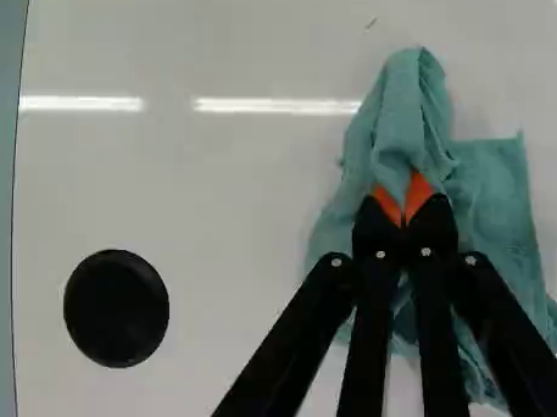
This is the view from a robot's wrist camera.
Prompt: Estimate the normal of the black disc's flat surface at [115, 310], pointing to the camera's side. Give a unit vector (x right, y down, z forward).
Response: x=-0.35, y=0.13, z=-0.93

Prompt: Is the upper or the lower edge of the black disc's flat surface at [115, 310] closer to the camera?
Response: Upper.

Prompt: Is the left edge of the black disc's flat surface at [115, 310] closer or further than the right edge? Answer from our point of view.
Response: Further.

